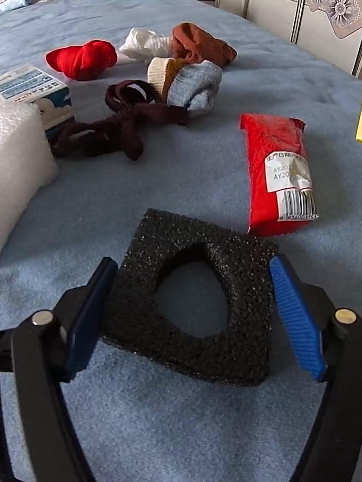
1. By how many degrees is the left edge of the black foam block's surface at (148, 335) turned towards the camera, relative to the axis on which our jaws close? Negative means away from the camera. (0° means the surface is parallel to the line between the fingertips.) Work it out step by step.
Normal (right, down, forward): (0.07, -0.61, -0.79)
Line between the fingertips: (1.00, 0.01, -0.03)
Result: 5
